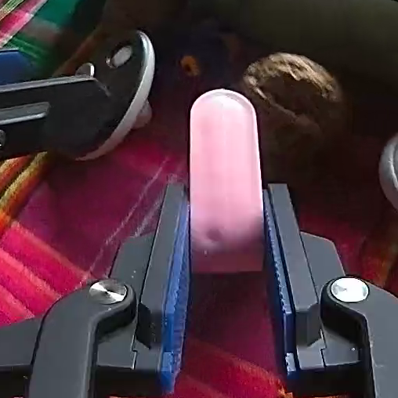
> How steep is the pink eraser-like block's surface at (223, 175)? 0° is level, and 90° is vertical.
5 deg
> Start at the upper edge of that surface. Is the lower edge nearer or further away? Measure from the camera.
nearer
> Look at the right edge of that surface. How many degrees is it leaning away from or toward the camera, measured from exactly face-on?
6 deg toward the camera
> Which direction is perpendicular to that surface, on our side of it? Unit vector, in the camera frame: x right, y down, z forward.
(-0.14, -0.37, -0.92)
